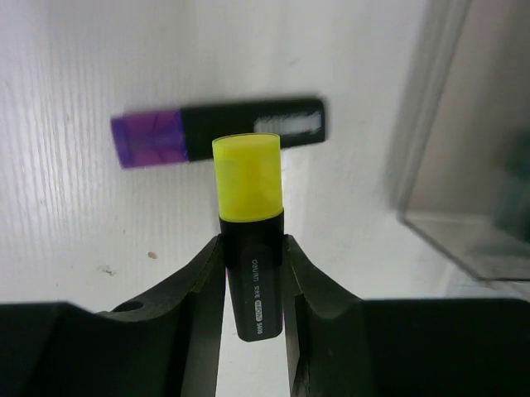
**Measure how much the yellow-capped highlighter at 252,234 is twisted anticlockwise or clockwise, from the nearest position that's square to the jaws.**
anticlockwise by 1°

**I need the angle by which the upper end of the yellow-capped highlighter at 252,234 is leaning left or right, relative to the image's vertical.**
left by 4°

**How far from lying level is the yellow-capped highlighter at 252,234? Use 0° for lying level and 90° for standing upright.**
2°

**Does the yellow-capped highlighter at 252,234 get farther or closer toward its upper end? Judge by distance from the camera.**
closer

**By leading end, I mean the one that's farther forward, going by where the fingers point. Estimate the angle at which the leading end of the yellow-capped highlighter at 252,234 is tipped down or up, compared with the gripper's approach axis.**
up by 64°

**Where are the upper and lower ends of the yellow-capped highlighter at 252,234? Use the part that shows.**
245,133 and 258,340

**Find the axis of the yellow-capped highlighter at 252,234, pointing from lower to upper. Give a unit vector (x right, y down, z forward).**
x=-0.04, y=-0.92, z=-0.39

